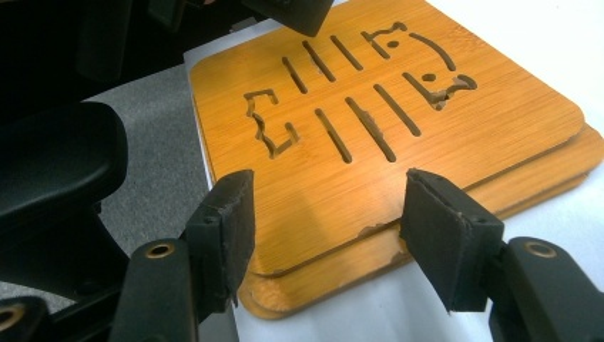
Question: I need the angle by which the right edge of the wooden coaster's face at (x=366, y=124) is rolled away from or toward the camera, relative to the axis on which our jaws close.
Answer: 11 degrees toward

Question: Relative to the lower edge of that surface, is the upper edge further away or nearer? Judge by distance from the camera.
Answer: Further away

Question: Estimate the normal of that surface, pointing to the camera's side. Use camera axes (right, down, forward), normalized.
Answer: (-0.19, -0.56, -0.81)

